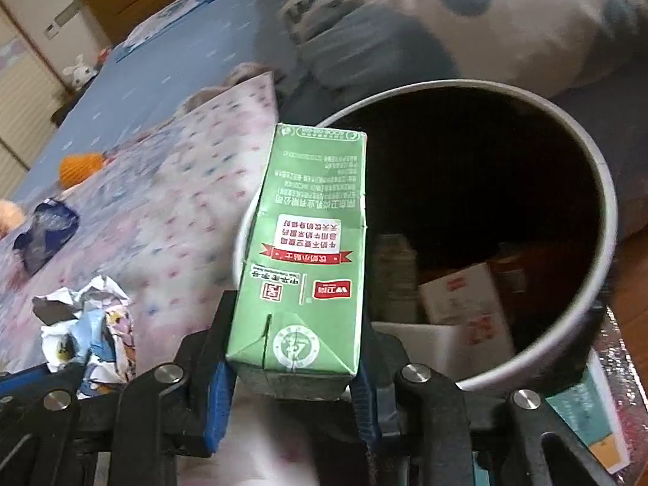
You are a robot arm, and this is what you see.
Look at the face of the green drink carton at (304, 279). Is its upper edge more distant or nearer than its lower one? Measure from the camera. More distant
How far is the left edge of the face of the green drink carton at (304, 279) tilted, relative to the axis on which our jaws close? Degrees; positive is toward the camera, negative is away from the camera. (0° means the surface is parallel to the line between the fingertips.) -2
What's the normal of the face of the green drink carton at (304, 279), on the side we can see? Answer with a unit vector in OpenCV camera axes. x=0.05, y=-0.54, z=-0.84
